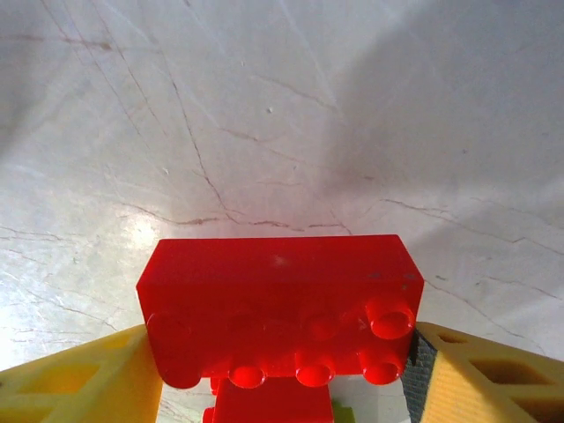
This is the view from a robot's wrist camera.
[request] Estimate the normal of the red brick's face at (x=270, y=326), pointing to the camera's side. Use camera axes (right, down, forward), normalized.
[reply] x=0.02, y=0.33, z=-0.95
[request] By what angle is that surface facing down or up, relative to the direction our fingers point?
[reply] 7° up
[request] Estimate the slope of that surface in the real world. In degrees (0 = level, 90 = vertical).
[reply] 6°
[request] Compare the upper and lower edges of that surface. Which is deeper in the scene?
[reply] the lower edge
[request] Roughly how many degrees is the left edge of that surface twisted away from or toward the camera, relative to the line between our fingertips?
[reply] 1° toward the camera
